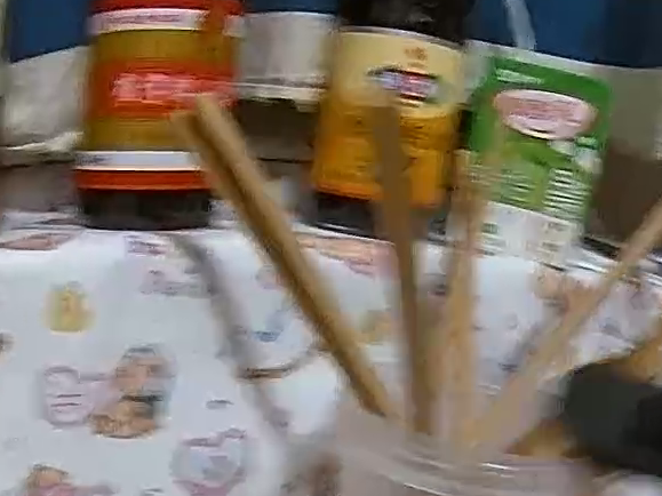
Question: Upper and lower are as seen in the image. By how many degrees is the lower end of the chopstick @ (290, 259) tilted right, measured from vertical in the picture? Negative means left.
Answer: 32

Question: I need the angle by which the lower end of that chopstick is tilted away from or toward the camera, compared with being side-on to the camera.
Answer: 9 degrees away

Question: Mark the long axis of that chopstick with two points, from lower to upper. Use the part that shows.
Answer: (388, 419) and (188, 104)

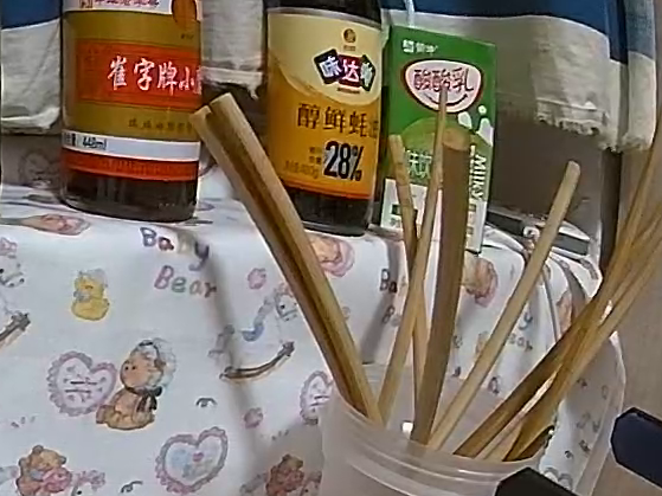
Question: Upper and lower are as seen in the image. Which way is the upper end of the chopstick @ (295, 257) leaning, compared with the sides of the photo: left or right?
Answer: Left

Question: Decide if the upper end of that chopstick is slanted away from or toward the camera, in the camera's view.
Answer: Toward

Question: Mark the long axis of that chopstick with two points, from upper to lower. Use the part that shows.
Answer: (206, 105) and (367, 418)

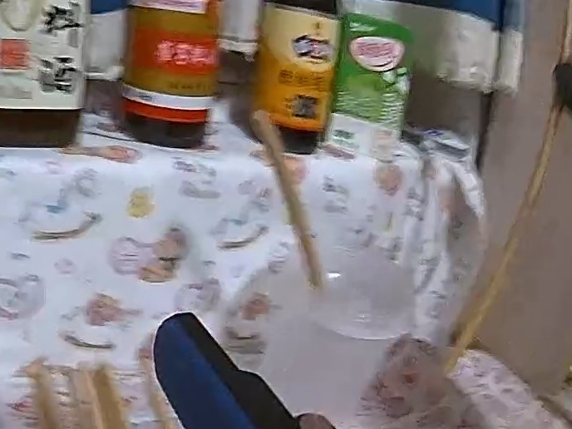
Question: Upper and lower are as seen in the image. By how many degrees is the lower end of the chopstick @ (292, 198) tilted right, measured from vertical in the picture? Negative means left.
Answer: 19

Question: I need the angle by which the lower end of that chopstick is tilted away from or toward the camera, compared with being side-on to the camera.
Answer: 41 degrees away

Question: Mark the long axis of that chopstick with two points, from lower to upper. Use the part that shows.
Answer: (319, 289) and (258, 110)

